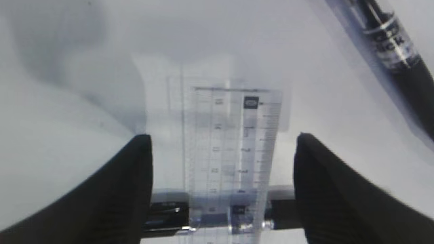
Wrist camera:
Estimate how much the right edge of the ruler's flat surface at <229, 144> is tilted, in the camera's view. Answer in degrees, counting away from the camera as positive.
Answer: 3
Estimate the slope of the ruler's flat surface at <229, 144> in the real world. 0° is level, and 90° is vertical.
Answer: 0°
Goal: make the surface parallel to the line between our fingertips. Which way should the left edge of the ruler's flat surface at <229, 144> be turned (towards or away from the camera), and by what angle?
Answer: turn it away from the camera by 1°
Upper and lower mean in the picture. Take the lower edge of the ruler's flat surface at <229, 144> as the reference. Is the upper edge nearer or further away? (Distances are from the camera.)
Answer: nearer
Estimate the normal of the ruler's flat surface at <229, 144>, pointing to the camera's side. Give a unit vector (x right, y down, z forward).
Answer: (0.02, 0.48, -0.88)
